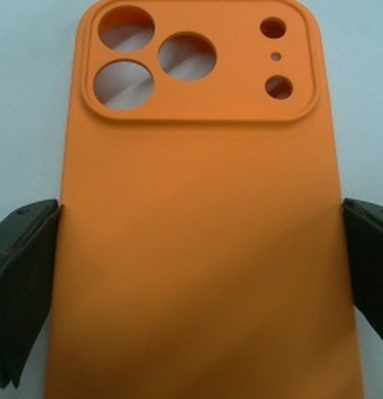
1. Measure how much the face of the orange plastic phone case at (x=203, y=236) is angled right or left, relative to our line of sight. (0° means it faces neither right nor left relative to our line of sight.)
6 degrees right
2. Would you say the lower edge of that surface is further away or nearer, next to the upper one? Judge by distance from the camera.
Nearer
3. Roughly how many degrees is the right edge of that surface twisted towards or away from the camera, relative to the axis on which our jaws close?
1 degree towards the camera
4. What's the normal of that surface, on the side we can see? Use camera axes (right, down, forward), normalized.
[0.07, -0.25, -0.97]
